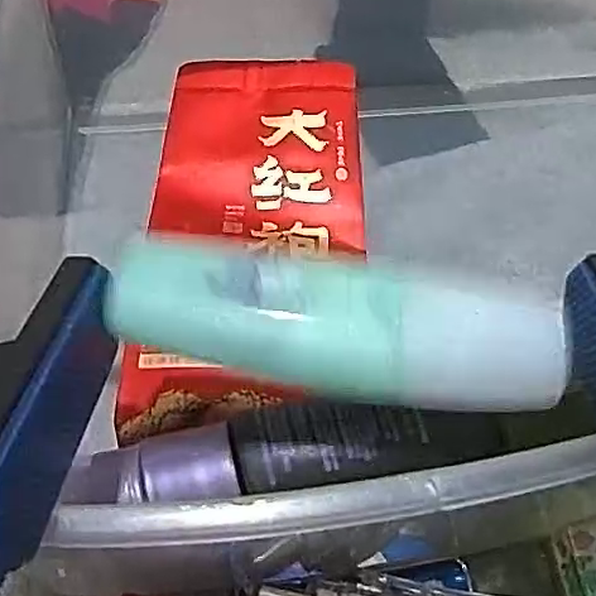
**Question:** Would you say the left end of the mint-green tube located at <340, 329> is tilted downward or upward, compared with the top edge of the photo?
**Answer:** Up

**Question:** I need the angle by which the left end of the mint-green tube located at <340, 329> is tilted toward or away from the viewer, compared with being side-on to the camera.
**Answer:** Toward by 4 degrees

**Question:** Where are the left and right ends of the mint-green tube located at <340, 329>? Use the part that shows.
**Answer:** <109, 280> and <573, 363>

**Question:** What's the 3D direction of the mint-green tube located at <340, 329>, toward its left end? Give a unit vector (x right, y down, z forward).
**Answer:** [-0.98, -0.19, 0.00]

